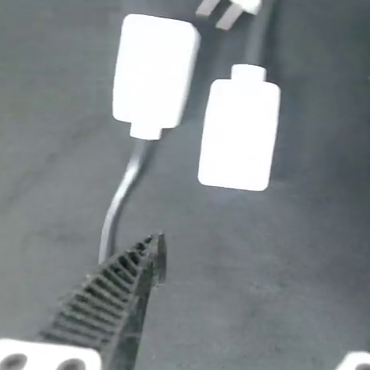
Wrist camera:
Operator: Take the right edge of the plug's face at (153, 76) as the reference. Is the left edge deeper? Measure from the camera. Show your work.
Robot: Normal (right, down, forward): [-0.19, 0.28, -0.94]
Result: Yep
